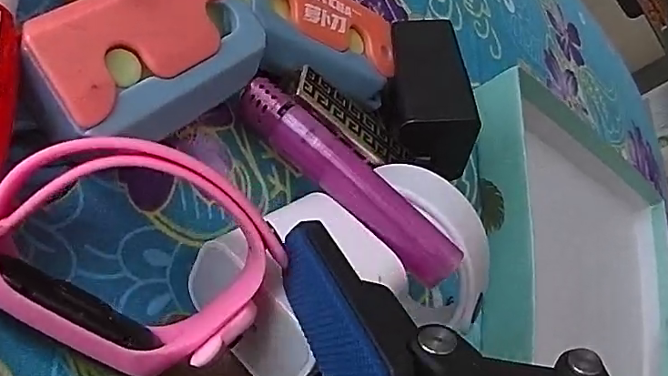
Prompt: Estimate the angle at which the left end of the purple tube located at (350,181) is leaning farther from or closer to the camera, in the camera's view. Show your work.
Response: Ends: left (245,89); right (451,275)
Axis, right to left (right, down, forward): (-0.74, -0.66, 0.13)
Result: 7° farther from the camera

